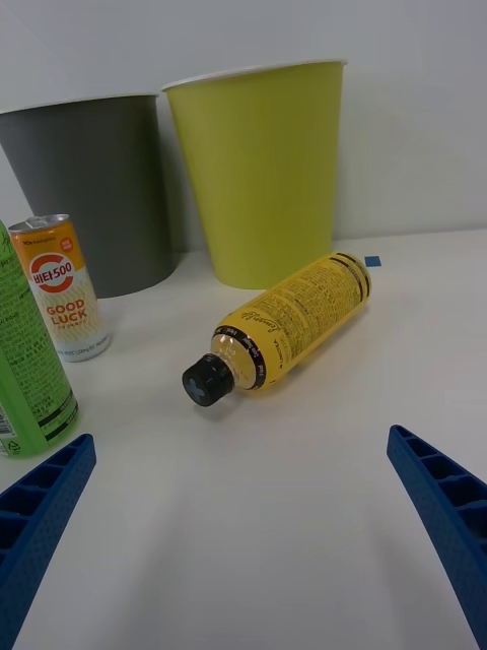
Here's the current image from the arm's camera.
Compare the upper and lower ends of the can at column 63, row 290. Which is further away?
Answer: lower
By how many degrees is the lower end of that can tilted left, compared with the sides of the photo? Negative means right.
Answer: -18
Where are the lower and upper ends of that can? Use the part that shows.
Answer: column 86, row 359 and column 39, row 215
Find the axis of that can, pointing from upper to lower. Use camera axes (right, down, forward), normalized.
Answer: (0.10, 0.88, 0.47)
